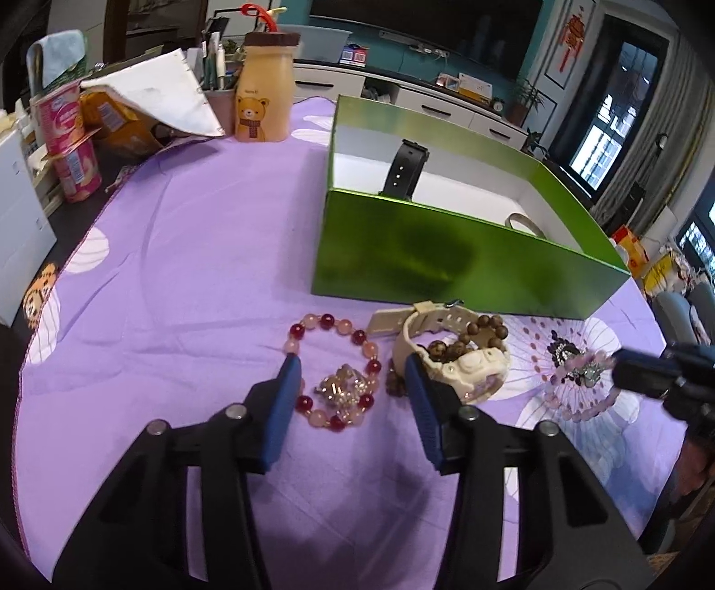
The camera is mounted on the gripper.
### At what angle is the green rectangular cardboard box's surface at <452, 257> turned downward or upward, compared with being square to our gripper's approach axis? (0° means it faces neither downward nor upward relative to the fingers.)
36 degrees down

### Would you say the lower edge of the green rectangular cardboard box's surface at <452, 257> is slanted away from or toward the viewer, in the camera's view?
away

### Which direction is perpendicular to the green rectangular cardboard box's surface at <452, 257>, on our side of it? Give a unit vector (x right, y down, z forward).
[0.03, 0.80, -0.60]

